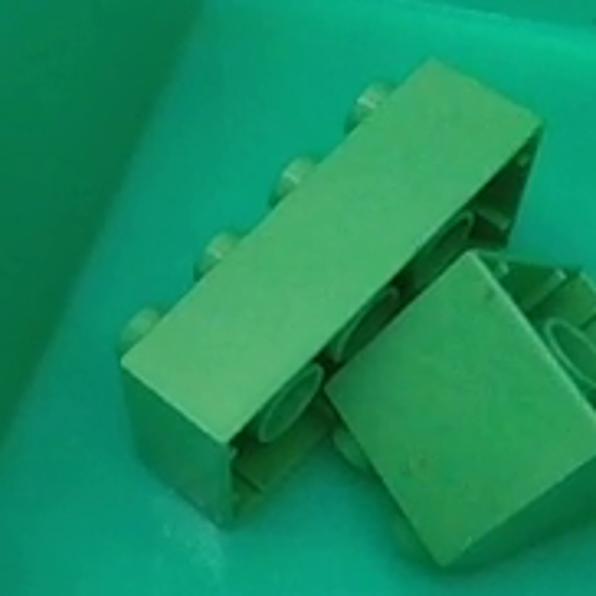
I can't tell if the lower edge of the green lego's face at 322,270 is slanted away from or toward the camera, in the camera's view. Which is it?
toward
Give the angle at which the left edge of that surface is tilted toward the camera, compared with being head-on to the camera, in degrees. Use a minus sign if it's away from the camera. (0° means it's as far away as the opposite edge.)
2
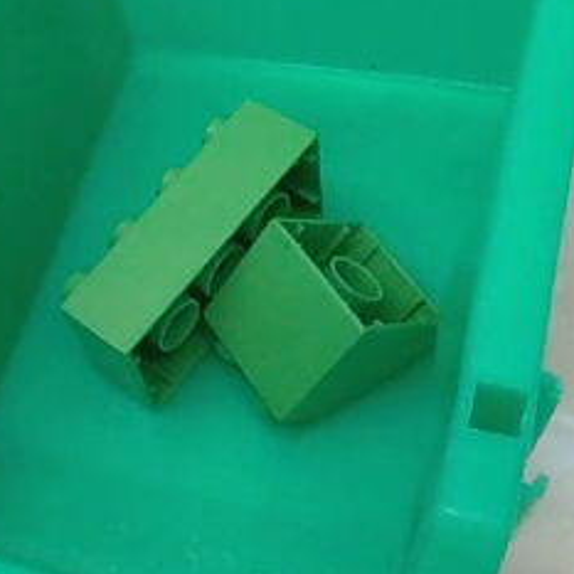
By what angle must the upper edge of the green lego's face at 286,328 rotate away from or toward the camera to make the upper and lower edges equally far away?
turn it away from the camera by 5 deg
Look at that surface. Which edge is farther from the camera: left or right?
left
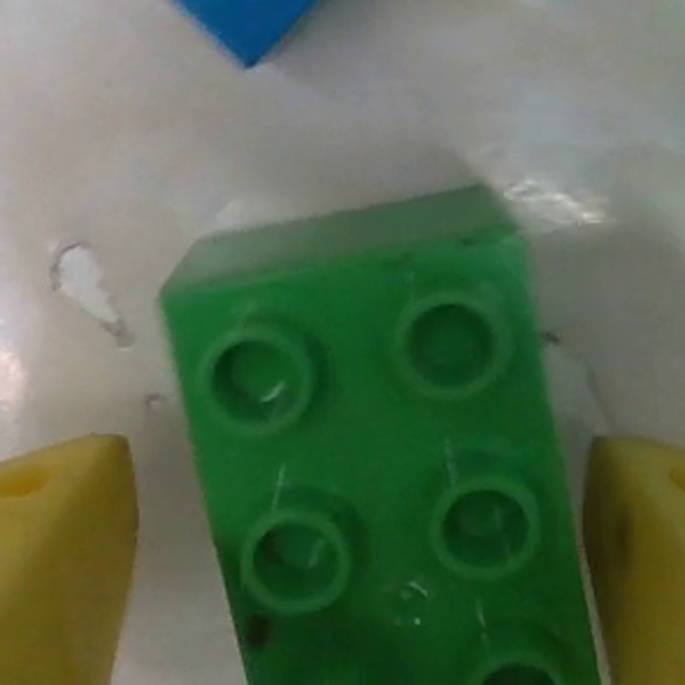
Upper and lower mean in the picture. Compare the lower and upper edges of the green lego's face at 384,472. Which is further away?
lower
